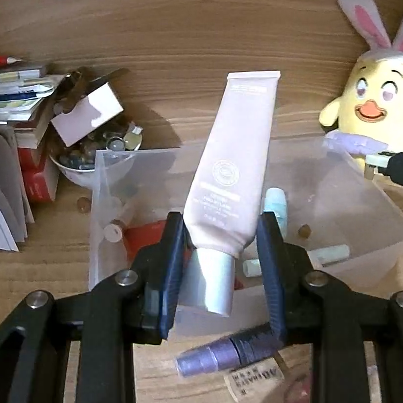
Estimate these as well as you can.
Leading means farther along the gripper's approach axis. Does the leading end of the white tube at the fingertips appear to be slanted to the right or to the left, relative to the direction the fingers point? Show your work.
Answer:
Ends: upper column 259, row 67; lower column 197, row 309
Axis, lower to upper (right, down, forward): (0.26, -0.82, 0.51)
Fingers: (0.05, -0.44, 0.90)
Result: To the right.
